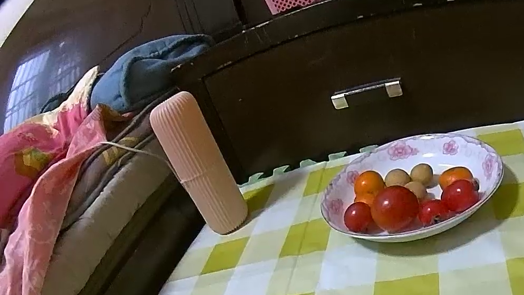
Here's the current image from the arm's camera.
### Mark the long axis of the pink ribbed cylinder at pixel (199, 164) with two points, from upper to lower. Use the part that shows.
(168, 98) and (233, 230)

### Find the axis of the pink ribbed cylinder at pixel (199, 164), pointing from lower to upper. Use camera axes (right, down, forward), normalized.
x=-0.38, y=-0.87, z=-0.33

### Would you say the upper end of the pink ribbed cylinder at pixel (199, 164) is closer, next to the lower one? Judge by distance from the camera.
yep

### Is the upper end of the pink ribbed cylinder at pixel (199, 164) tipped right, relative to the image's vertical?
nope

